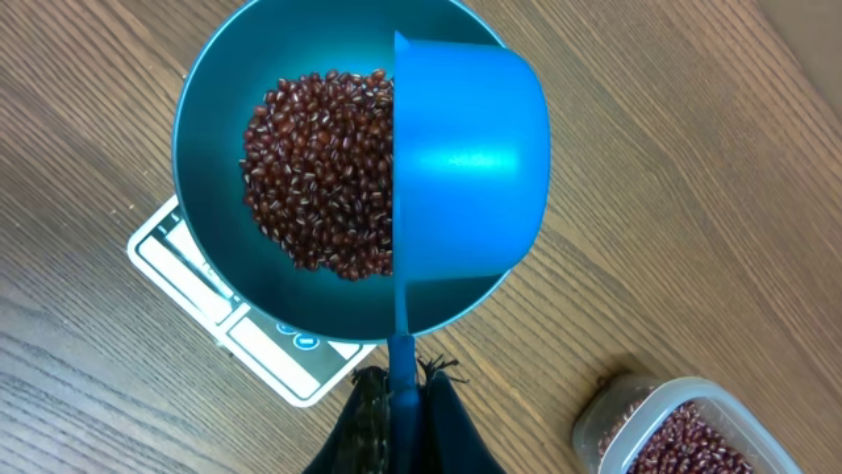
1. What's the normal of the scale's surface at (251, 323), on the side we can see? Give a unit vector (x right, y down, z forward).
x=0.12, y=0.12, z=-0.98
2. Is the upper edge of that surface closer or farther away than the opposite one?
Closer.
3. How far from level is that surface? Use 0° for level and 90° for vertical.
6°.
